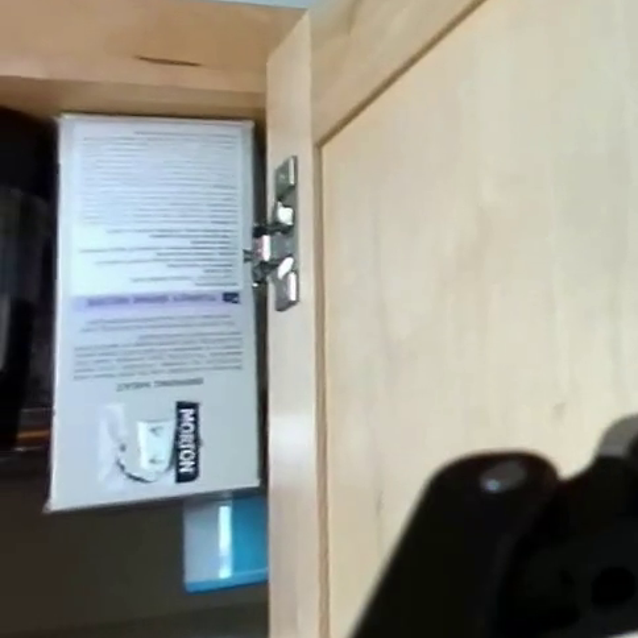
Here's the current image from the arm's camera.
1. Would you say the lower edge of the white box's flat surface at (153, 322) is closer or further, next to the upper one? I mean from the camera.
closer
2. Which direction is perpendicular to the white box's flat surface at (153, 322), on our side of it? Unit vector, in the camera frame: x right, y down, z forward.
x=-0.02, y=-0.19, z=-0.98
